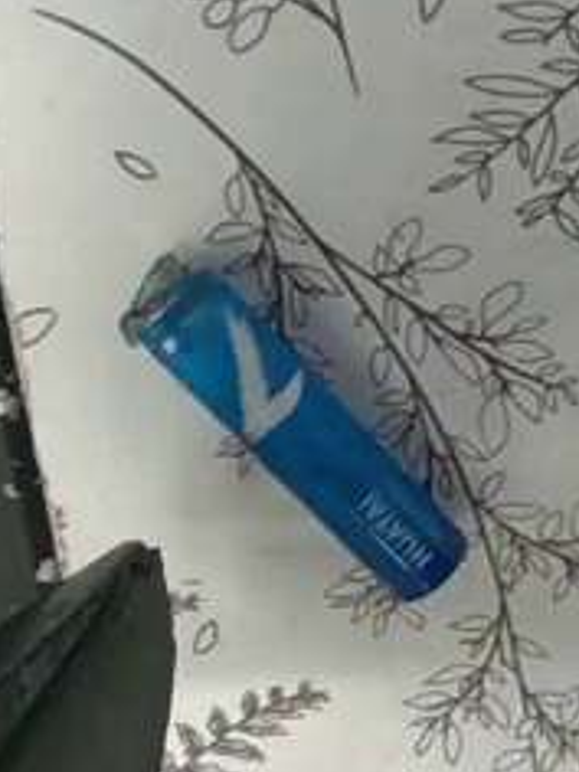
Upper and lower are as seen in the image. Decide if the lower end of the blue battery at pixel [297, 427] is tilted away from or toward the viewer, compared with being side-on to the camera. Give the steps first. Ends: lower [444, 579]; upper [148, 273]
Axis, upper to lower (right, down, forward): [0.66, 0.69, 0.30]
Result: Away from the viewer.
